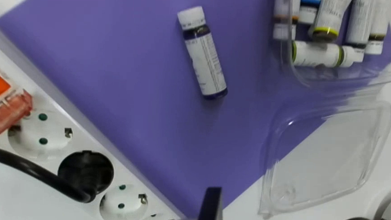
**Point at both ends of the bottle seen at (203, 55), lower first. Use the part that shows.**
(217, 98) and (189, 9)

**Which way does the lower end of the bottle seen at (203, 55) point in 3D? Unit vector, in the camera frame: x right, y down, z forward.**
(0.31, 0.92, 0.25)

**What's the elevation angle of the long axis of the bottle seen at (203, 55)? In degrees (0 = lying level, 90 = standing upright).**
3 deg

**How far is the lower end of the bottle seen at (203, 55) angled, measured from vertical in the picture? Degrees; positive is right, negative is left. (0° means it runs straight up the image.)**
17

